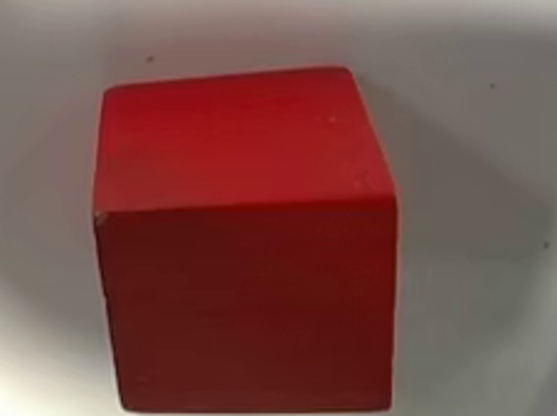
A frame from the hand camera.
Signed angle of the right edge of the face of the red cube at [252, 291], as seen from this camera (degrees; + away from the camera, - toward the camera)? 6
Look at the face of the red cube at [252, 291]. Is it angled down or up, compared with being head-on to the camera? Down.
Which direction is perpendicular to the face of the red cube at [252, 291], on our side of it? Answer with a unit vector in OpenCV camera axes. (0.11, 0.52, -0.85)
